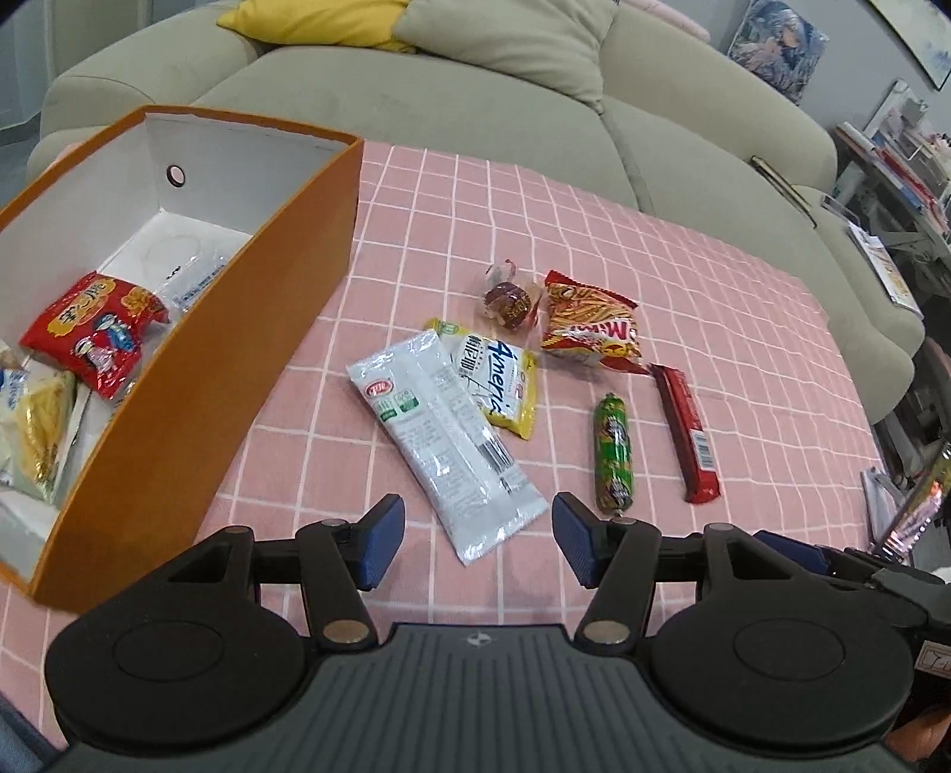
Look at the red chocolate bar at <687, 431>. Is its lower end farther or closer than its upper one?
Closer.
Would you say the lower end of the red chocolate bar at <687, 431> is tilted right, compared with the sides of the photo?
Yep.
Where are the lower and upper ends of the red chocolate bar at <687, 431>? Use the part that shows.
<708, 502> and <663, 361>
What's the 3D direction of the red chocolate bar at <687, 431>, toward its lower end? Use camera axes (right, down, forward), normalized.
x=0.08, y=0.83, z=-0.55
